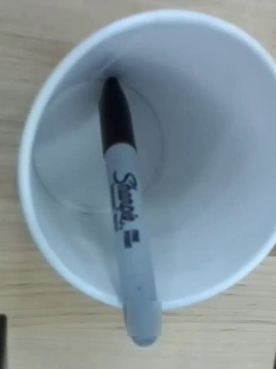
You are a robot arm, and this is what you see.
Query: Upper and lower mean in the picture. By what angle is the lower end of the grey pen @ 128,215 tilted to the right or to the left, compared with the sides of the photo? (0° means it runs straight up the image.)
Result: 7° right
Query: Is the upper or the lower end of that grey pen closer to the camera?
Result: Lower
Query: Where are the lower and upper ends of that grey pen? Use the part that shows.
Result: 143,346 and 111,77
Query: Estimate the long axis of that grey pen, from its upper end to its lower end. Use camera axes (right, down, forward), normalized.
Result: [0.10, 0.68, -0.72]
